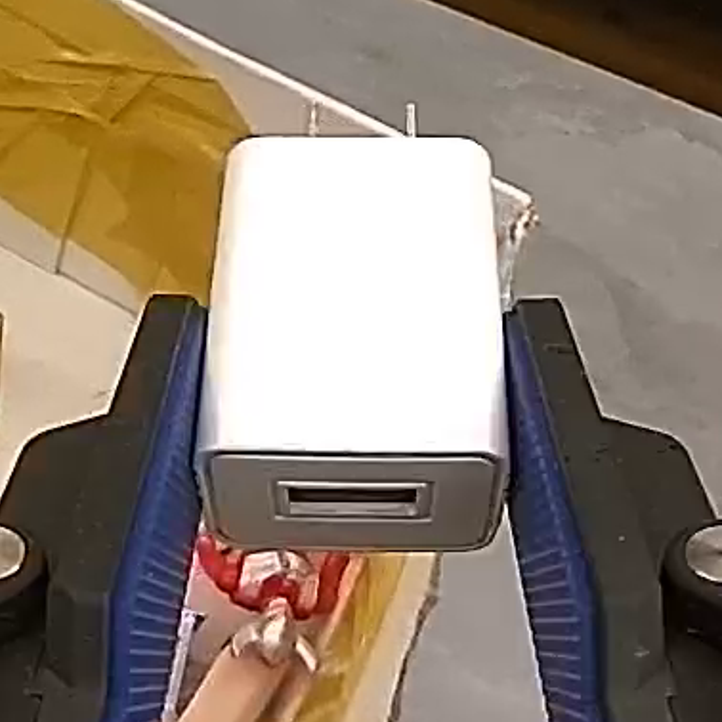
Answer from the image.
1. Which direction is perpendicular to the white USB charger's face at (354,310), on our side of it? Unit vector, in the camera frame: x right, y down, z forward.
(0.02, -0.49, -0.87)
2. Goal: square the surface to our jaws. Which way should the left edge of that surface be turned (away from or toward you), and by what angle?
0°
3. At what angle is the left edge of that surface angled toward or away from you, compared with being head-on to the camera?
1° toward
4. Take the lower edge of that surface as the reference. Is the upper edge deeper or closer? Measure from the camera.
Deeper
